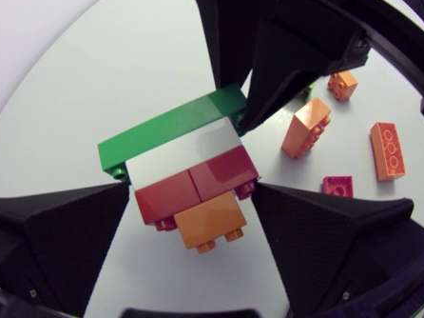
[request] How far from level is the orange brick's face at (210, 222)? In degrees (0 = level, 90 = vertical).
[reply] 3 deg.
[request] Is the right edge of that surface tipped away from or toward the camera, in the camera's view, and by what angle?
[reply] Toward by 4 deg.
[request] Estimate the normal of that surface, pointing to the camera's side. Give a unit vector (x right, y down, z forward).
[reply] x=-0.07, y=-0.32, z=-0.95
